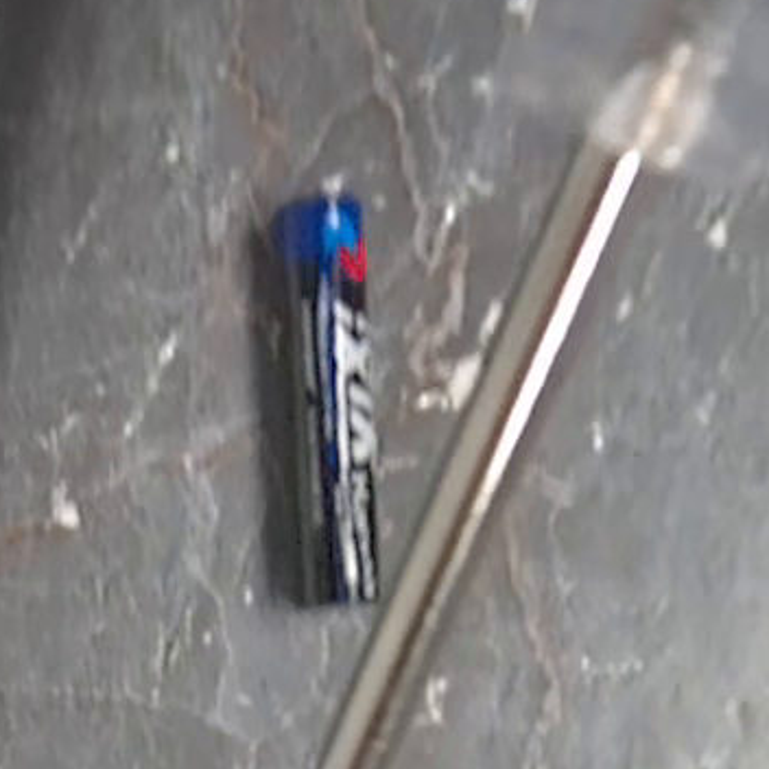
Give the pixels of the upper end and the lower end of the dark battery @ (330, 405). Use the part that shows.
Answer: (318, 193) and (342, 606)
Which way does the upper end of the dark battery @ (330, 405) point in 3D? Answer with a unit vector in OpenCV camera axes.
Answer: [-0.09, -0.98, 0.18]
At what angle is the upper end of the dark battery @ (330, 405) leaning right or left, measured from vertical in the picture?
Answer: 3 deg left
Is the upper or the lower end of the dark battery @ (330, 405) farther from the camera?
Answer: upper
